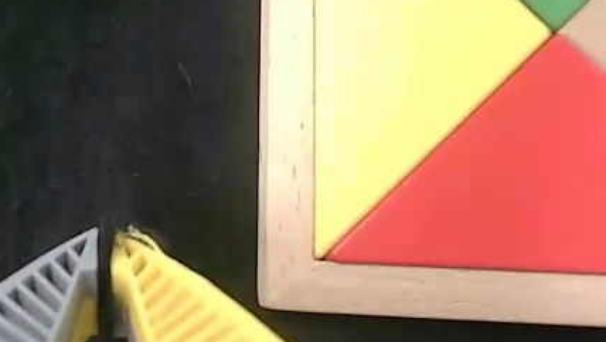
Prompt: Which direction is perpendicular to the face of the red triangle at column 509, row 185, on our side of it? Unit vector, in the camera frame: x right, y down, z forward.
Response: (0.21, -0.05, -0.98)

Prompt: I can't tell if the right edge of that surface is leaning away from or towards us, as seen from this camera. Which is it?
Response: Away

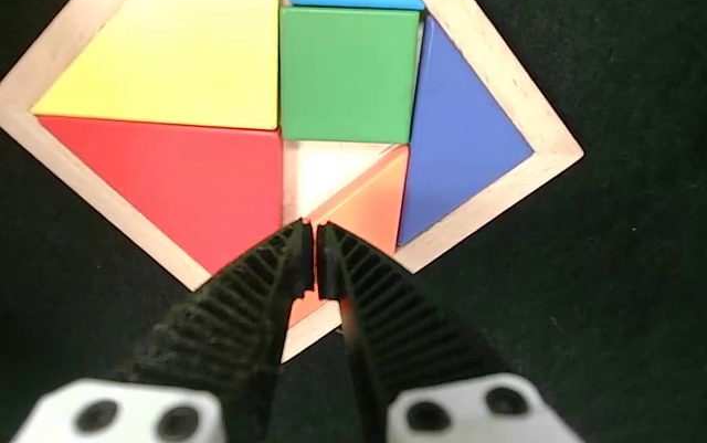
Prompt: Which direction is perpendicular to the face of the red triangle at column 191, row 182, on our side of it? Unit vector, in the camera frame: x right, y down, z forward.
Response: (0.01, 0.48, -0.88)

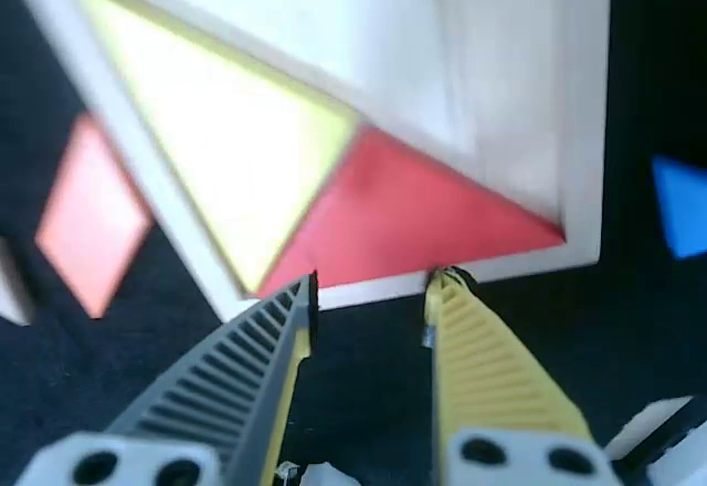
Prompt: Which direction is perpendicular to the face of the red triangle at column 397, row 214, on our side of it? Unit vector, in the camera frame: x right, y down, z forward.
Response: (-0.02, 0.61, -0.79)

